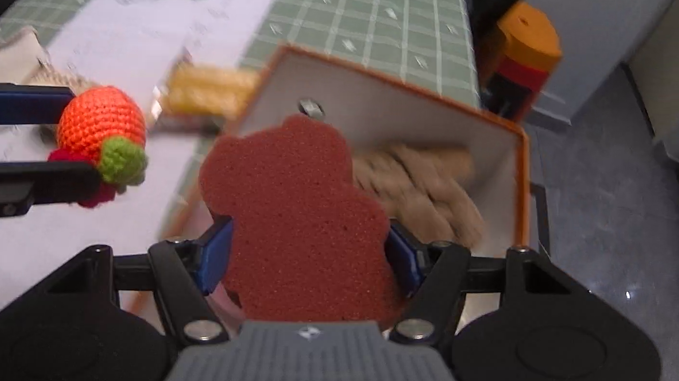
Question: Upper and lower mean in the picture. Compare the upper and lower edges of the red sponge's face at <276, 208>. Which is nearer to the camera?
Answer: Lower

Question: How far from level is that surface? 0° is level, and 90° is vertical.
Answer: 13 degrees

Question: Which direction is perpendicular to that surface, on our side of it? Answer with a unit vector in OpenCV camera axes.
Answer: x=-0.02, y=-0.55, z=-0.83

